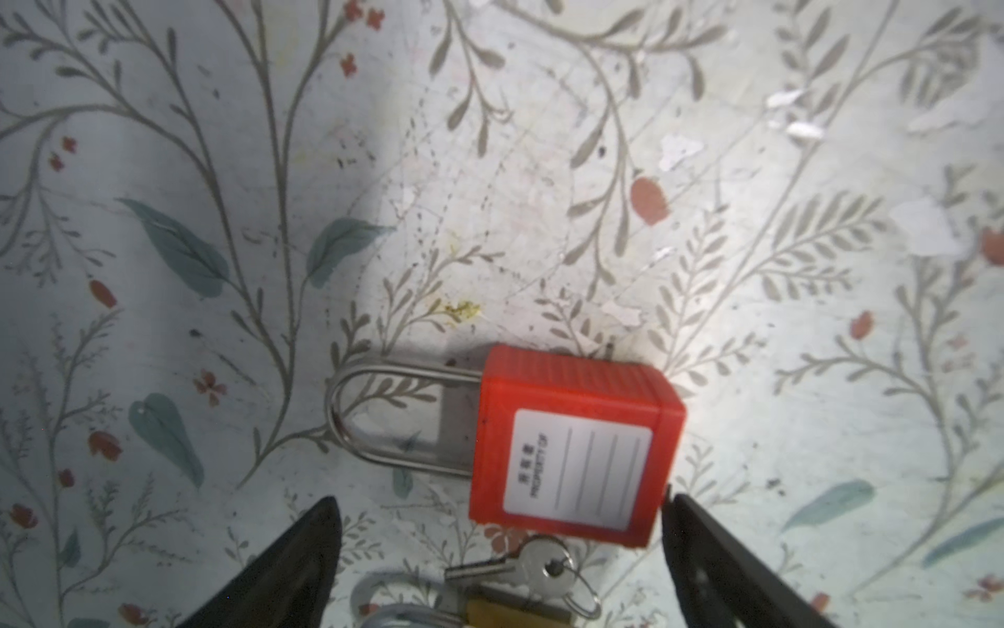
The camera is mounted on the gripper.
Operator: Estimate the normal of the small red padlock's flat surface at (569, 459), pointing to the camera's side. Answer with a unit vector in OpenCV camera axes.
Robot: x=-0.07, y=0.28, z=-0.96
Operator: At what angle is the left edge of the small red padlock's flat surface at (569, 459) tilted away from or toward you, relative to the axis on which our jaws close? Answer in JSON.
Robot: {"direction": "away", "degrees": 5}
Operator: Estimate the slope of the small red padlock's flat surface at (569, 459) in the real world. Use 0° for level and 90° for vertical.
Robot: 1°.
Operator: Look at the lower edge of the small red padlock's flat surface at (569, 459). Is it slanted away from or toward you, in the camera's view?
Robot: Away.
